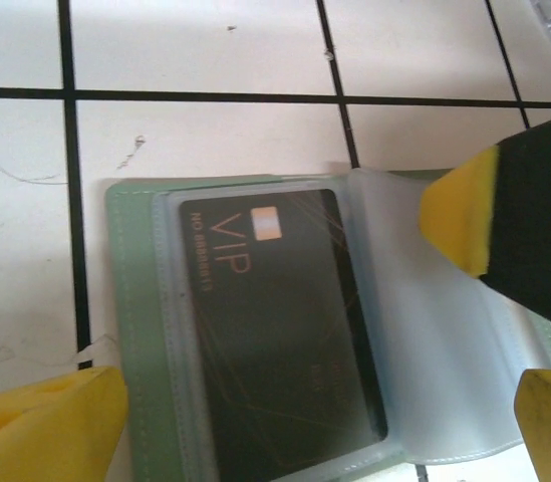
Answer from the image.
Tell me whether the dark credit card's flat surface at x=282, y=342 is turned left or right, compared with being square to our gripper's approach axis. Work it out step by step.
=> Normal (right, down, forward): (0.23, -0.24, -0.94)
Fingers: (0.10, -0.44, 0.89)
Result: Right
